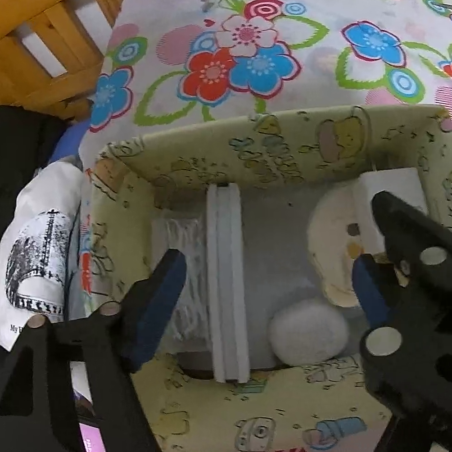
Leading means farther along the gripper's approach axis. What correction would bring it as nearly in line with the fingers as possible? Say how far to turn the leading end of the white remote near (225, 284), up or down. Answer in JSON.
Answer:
{"turn": "down", "degrees": 55}
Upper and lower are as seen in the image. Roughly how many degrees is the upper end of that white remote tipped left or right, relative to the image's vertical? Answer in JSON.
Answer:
{"direction": "left", "degrees": 3}
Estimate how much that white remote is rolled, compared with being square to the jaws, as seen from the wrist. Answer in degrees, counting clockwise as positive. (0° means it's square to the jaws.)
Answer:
-5
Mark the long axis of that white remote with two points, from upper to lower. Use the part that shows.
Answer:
(222, 183) and (233, 383)
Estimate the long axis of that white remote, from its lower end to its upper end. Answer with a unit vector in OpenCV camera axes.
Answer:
[-0.03, -0.98, 0.18]
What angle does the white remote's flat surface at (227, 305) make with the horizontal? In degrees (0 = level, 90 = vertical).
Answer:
2 degrees.
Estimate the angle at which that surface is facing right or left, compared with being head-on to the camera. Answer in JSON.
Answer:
{"direction": "left", "degrees": 7}
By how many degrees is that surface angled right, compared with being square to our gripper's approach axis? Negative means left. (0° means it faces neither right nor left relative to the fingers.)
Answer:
0
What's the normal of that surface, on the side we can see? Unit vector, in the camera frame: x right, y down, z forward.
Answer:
[-0.13, -0.18, -0.97]
